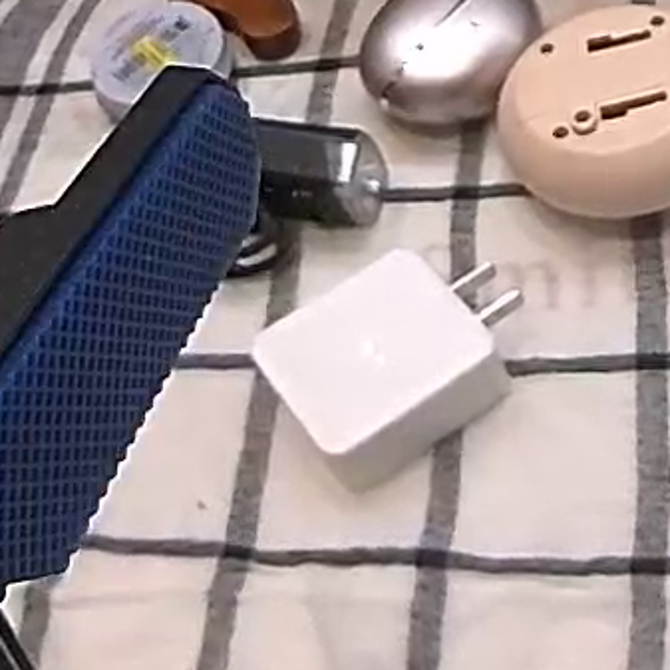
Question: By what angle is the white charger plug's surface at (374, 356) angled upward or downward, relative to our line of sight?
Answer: up by 30°

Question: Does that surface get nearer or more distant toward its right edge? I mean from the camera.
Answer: nearer

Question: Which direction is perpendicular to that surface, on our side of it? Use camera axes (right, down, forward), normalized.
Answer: x=-0.26, y=-0.50, z=-0.83

